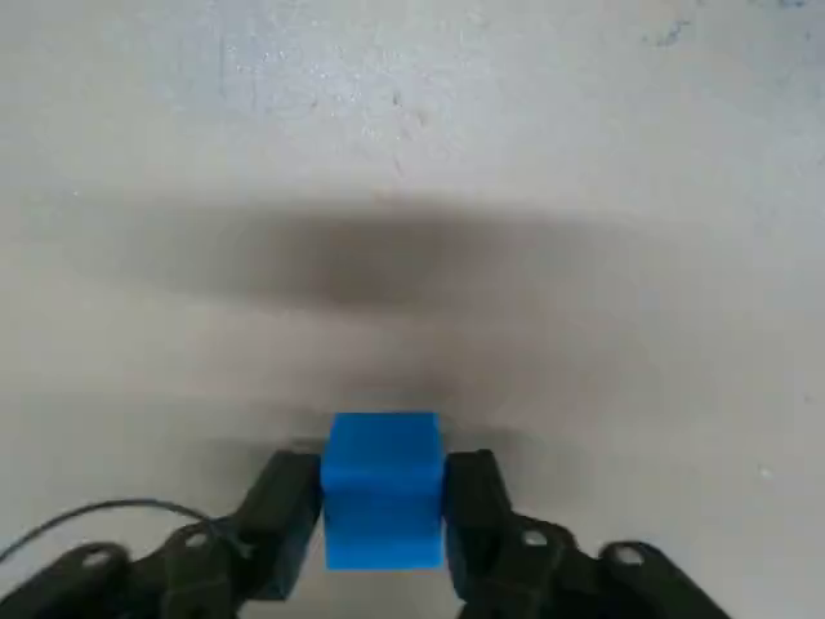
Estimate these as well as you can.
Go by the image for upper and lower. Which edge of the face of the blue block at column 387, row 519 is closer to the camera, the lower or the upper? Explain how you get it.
Normal (right, down, forward): x=0.01, y=0.33, z=-0.94
Result: upper

